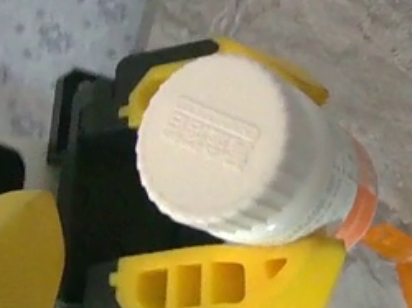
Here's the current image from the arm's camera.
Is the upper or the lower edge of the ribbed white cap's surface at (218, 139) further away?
the upper edge

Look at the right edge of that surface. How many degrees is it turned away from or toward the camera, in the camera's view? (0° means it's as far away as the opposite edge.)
25° toward the camera

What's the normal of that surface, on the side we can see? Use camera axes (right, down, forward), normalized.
(-0.43, -0.21, -0.88)

